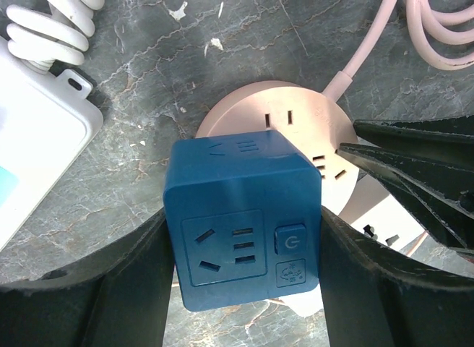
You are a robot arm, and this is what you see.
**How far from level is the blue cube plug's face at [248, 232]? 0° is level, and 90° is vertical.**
3°

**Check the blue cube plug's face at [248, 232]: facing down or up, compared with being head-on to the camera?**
down

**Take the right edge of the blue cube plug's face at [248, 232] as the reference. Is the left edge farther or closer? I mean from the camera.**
closer

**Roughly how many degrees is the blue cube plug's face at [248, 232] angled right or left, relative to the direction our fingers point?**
right by 10°

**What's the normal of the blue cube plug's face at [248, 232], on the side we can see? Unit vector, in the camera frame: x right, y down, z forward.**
x=0.12, y=0.36, z=-0.92

